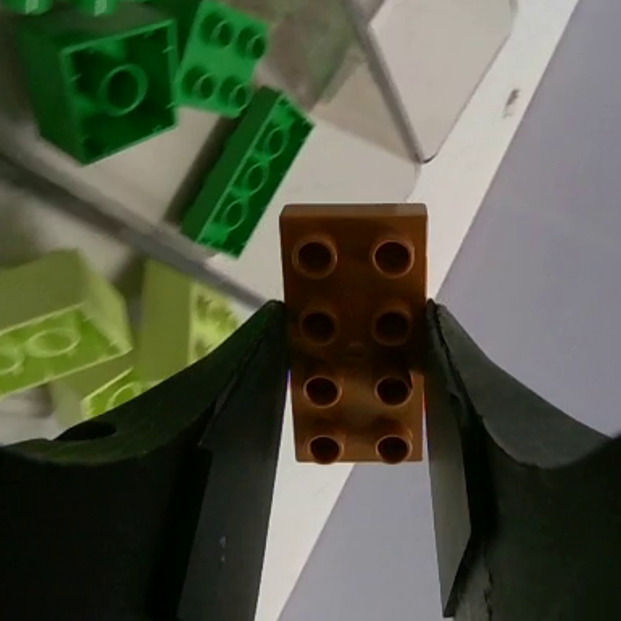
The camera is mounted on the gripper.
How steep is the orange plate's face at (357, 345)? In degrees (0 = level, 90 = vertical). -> 63 degrees
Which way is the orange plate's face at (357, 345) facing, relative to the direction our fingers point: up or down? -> up
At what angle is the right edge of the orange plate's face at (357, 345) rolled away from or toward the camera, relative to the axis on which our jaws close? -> toward by 1 degree
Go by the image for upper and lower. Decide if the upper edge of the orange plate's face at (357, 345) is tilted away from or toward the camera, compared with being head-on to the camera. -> toward
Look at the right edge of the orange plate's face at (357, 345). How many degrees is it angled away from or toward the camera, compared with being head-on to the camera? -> toward by 3 degrees
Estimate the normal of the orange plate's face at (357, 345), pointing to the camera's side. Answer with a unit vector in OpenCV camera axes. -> x=-0.12, y=0.39, z=-0.91
